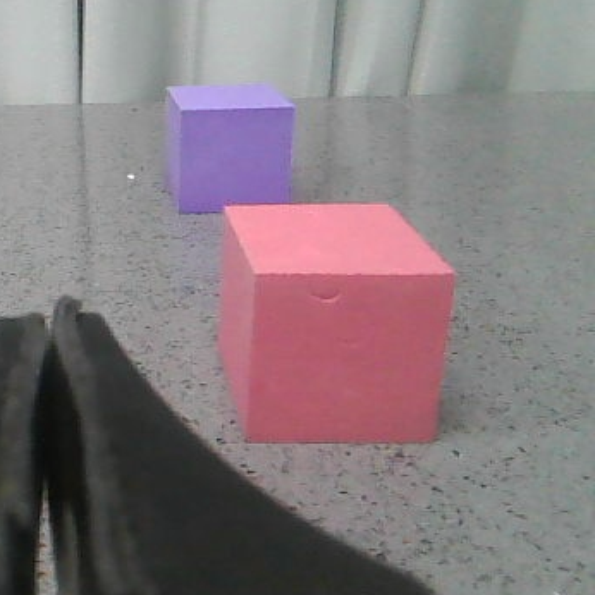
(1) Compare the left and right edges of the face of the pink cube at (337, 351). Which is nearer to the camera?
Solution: The left edge
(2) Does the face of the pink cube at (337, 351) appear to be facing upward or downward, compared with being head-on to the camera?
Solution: Downward
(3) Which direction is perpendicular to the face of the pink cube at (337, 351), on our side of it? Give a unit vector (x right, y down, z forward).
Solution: [0.20, 0.48, -0.86]
